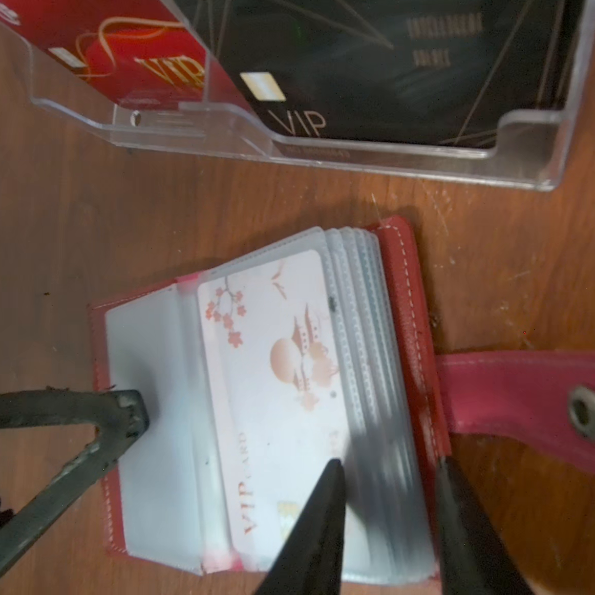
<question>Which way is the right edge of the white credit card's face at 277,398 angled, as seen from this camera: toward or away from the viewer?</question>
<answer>Toward.</answer>
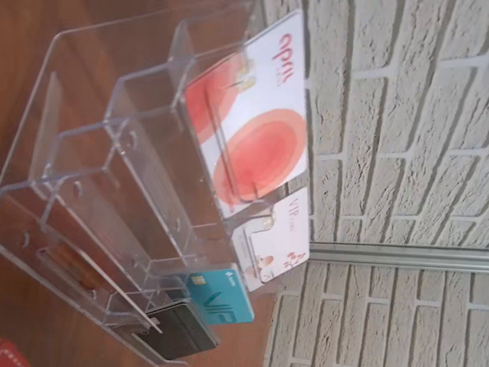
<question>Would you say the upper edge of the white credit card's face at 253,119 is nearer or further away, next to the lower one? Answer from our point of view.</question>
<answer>Nearer.</answer>
